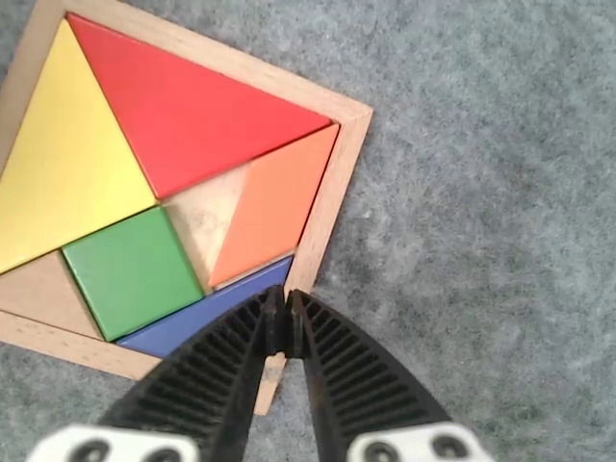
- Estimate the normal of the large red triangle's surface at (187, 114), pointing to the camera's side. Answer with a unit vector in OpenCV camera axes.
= x=0.15, y=0.00, z=-0.99
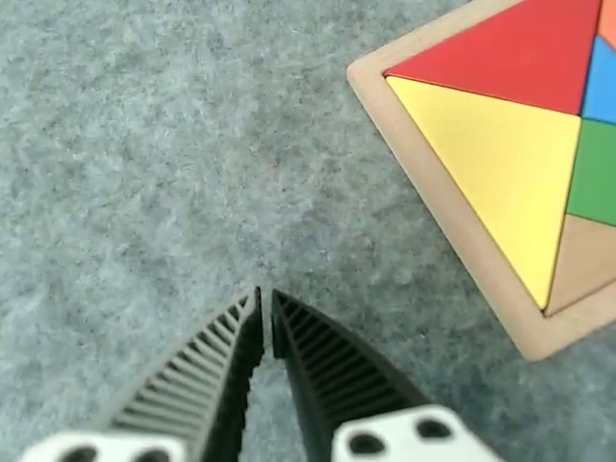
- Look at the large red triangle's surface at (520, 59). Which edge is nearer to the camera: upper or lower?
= Lower.
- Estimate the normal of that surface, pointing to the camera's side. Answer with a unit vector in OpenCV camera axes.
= x=-0.08, y=-0.23, z=-0.97
